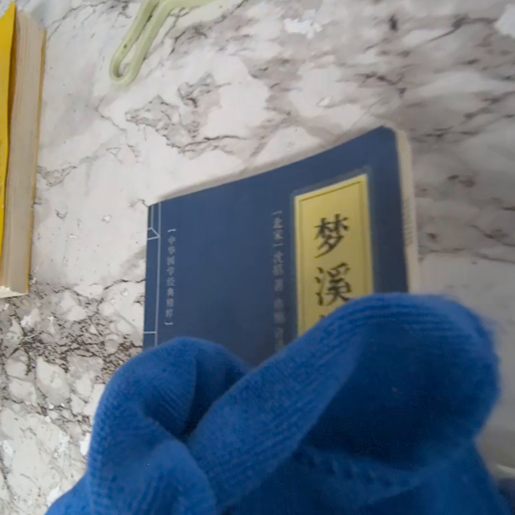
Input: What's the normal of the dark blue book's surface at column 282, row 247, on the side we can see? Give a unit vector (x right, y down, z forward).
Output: x=-0.44, y=-0.26, z=-0.86
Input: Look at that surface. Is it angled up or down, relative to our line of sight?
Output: Up.
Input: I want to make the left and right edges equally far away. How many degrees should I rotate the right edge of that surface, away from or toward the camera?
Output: Turn it away from the camera by 24°.
